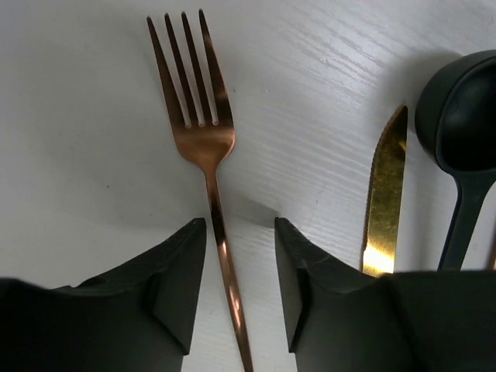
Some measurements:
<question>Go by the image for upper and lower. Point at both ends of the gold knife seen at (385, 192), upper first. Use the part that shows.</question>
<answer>(395, 105) and (375, 276)</answer>
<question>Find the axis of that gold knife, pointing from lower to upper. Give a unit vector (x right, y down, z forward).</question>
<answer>x=-0.06, y=-0.93, z=-0.36</answer>
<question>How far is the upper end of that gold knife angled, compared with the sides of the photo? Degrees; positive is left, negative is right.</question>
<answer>-7</answer>
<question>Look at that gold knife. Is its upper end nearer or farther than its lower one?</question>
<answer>Nearer.</answer>
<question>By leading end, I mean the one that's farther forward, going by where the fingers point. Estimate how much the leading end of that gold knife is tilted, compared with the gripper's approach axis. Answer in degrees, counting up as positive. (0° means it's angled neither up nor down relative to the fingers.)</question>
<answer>61</answer>
